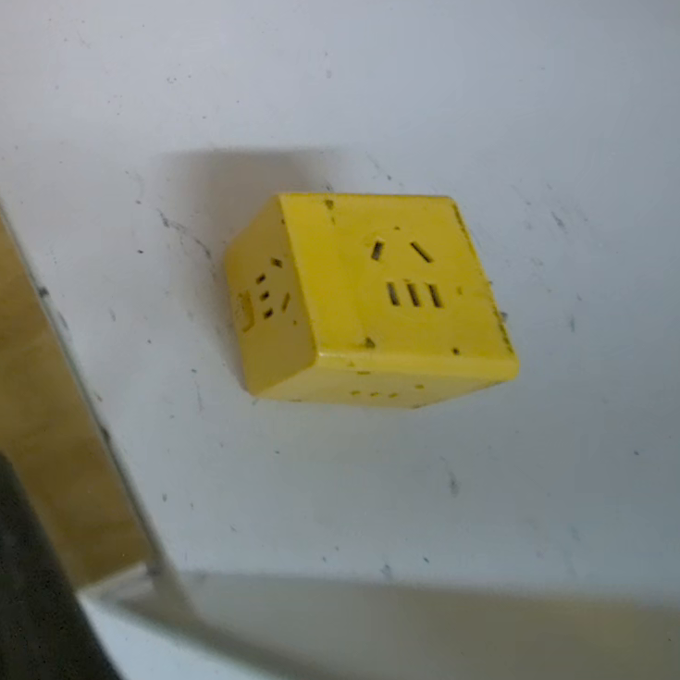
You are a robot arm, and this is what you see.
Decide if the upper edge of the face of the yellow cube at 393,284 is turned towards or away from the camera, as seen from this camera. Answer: away from the camera
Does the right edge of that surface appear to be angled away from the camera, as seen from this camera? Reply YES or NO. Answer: YES
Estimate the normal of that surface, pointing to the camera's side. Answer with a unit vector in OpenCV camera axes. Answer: [0.42, -0.27, -0.86]
